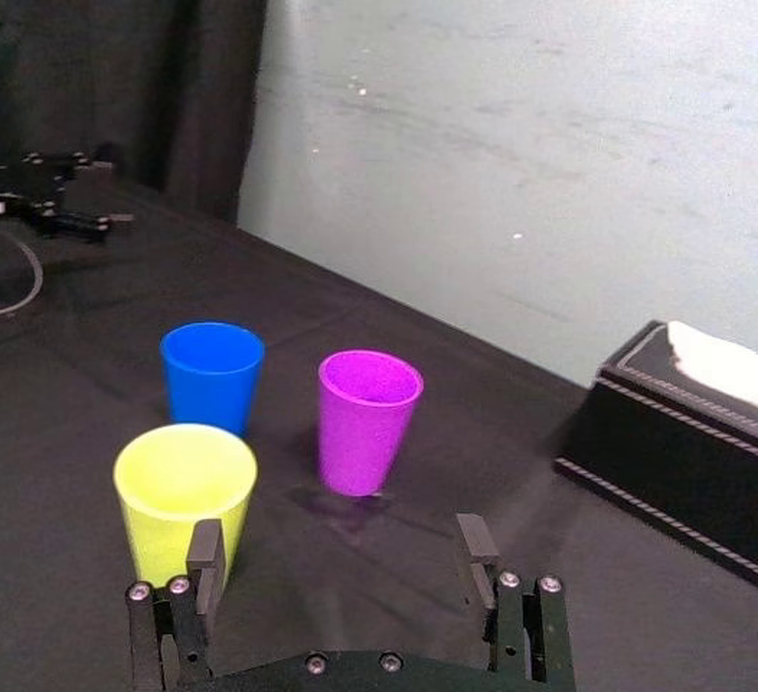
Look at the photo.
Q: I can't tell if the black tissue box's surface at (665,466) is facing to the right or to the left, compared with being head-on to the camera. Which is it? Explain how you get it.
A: Normal (right, down, forward): (-0.60, 0.29, -0.75)
Result: Left
